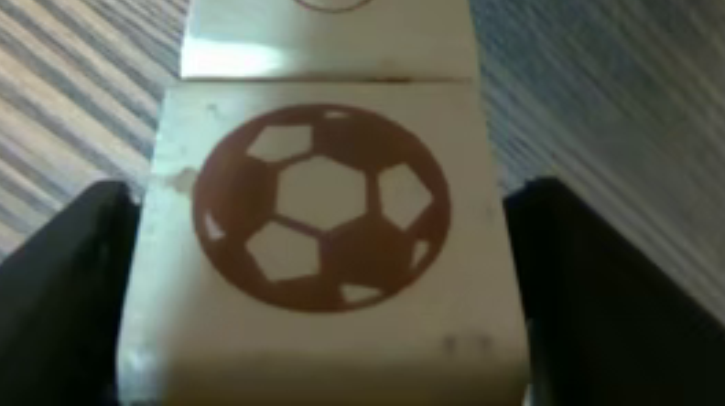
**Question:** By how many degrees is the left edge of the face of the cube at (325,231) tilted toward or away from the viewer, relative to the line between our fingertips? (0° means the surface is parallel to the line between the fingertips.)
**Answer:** Toward by 1°.

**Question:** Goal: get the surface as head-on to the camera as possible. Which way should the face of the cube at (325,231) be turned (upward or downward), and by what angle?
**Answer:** Turn it down by 34°.

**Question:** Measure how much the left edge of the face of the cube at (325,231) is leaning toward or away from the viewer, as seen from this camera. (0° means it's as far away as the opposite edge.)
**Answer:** Toward by 1°.

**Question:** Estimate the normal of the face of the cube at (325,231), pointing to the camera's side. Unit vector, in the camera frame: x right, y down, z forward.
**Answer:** (0.05, -0.59, -0.81)

